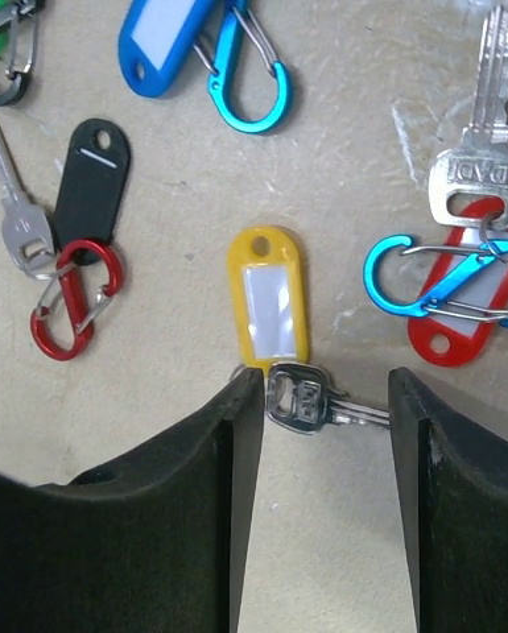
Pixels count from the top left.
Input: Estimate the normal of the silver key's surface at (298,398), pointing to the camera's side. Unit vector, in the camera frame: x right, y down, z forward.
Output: (-0.48, 0.25, -0.84)
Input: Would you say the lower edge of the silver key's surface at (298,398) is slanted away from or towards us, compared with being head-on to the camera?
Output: Away
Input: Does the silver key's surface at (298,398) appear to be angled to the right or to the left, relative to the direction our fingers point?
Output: Left
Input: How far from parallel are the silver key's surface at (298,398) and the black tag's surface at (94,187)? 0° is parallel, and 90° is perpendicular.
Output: 6°
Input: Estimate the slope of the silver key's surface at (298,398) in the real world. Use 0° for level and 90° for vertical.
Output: 4°
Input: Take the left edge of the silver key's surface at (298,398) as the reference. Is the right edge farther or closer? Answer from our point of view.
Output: Closer
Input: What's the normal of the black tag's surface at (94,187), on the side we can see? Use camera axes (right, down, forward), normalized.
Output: (-0.40, 0.23, -0.89)
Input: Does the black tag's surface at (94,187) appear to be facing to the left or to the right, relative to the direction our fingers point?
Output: Left
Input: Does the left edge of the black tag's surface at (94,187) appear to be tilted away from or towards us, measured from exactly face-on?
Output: Away
